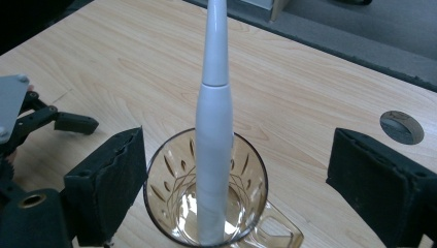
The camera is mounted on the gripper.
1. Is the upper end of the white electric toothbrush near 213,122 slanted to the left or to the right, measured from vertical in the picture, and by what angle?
2 degrees right
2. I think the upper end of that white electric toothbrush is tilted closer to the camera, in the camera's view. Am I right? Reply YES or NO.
YES
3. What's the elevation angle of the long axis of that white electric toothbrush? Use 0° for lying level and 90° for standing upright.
60 degrees
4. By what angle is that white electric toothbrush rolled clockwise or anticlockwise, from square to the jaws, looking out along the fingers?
1 degree clockwise
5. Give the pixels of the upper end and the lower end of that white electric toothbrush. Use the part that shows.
217,0 and 210,244
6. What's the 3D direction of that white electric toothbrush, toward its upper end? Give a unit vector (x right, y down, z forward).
(0.03, -0.88, -0.47)
